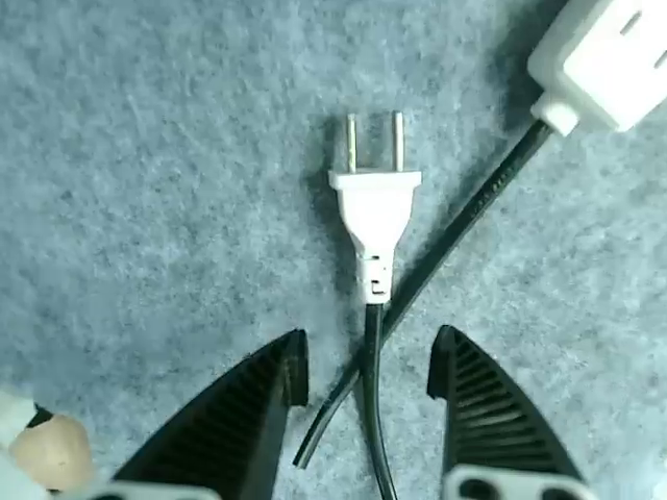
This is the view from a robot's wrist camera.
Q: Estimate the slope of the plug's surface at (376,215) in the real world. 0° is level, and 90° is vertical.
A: 4 degrees.
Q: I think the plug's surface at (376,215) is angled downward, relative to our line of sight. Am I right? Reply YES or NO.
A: YES
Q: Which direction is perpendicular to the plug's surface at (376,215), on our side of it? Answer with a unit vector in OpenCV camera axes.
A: x=0.05, y=0.41, z=-0.91
